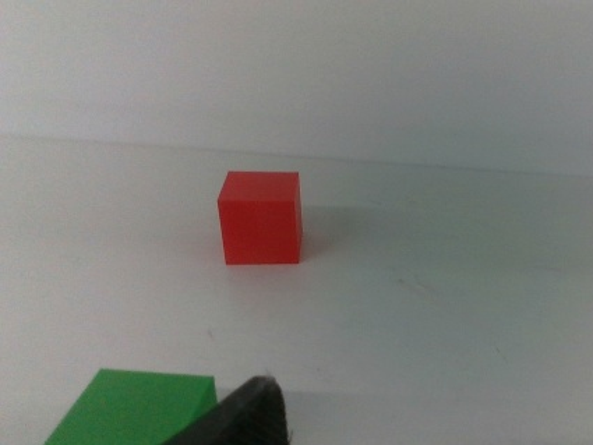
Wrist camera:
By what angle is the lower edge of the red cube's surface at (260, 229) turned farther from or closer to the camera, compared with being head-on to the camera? 30° farther.
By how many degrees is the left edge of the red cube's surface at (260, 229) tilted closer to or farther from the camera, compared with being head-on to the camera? 4° farther.
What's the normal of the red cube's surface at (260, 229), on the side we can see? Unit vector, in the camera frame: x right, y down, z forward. (-0.02, 0.49, -0.87)
